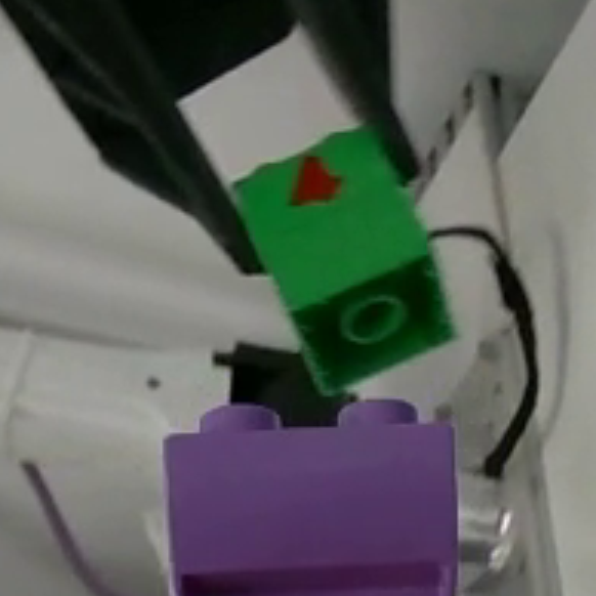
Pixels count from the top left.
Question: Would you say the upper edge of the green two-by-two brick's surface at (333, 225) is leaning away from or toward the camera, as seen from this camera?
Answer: Away.

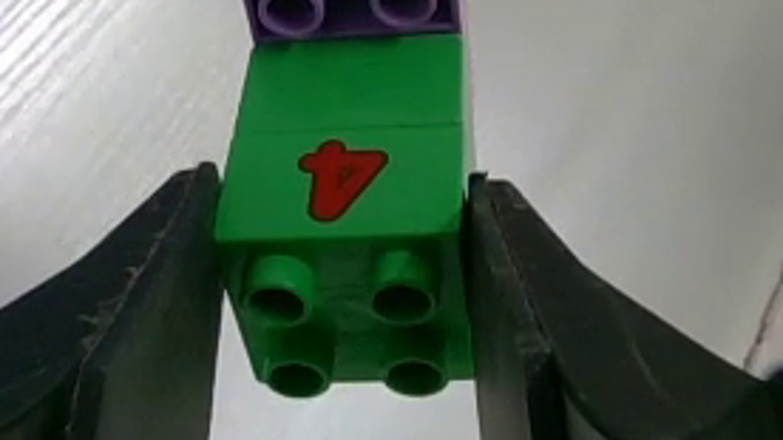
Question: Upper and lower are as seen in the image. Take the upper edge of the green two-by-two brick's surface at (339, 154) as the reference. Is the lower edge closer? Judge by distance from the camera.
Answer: Yes.

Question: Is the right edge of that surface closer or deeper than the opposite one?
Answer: Closer.

